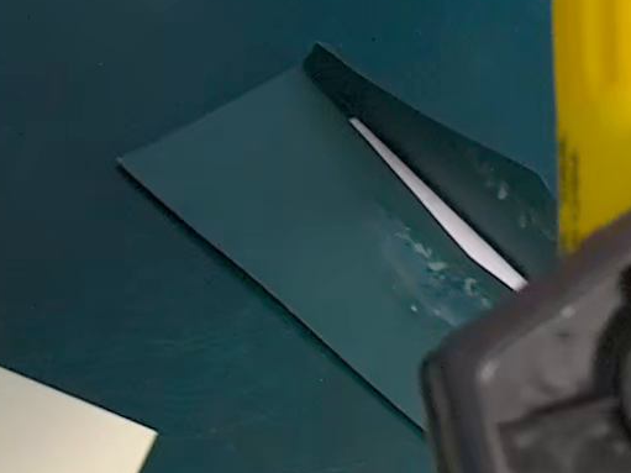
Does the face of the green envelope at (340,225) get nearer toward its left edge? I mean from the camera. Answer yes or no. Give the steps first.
Normal (right, down, forward): x=0.42, y=-0.55, z=-0.72
Result: Yes.
